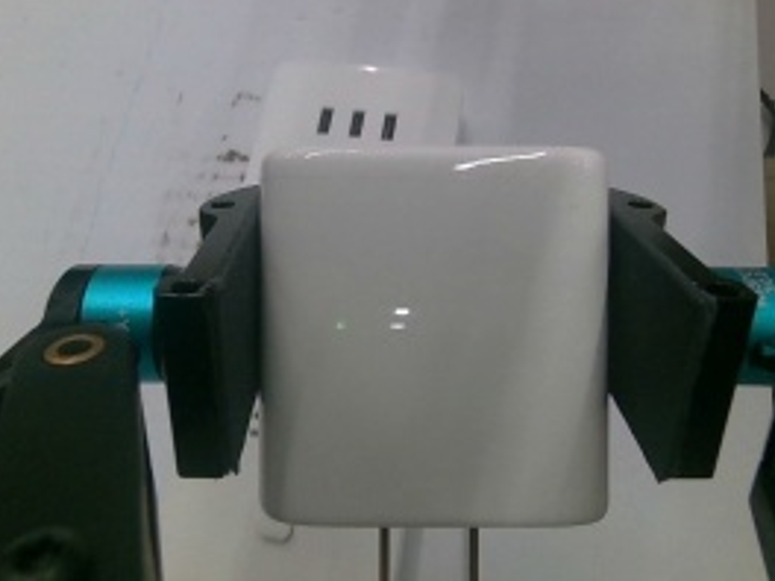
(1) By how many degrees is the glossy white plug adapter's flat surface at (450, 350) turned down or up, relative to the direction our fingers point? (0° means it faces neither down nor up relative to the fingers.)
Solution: Up by 20 deg.
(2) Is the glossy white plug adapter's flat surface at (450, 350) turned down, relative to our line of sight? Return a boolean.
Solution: True
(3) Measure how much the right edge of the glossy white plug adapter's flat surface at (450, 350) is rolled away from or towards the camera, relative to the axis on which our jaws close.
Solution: Towards by 2 deg.
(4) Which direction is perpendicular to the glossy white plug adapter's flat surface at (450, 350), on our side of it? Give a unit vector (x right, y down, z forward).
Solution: [0.00, 0.07, -1.00]
